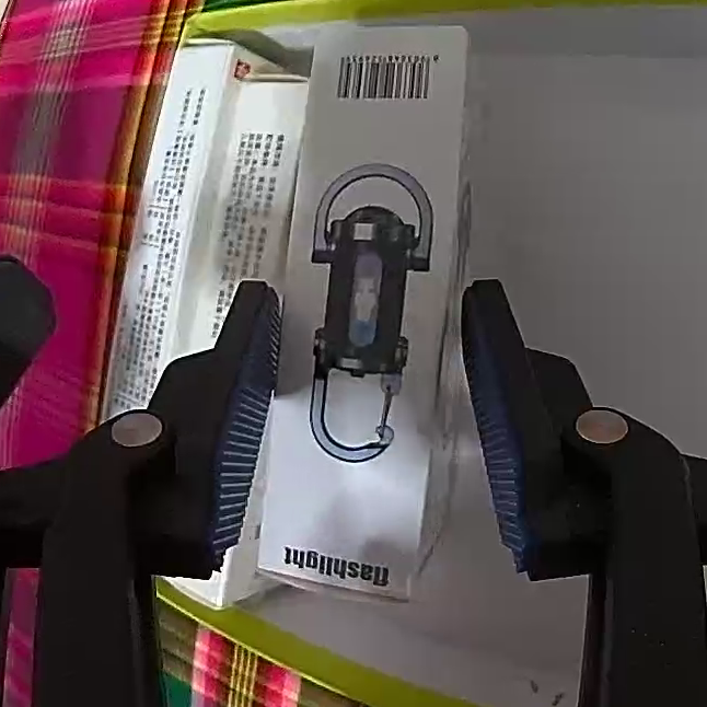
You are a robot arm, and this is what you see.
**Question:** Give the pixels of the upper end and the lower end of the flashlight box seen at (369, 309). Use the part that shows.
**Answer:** (392, 21) and (345, 594)

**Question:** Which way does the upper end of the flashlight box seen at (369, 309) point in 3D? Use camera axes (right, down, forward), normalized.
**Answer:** x=0.08, y=-0.99, z=-0.06

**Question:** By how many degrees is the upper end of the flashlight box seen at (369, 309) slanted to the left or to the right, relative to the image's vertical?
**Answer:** 5° right

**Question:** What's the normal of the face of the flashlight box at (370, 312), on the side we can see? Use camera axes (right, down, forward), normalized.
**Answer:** x=-0.33, y=0.02, z=-0.94

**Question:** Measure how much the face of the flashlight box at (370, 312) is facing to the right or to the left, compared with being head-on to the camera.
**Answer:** 18° left

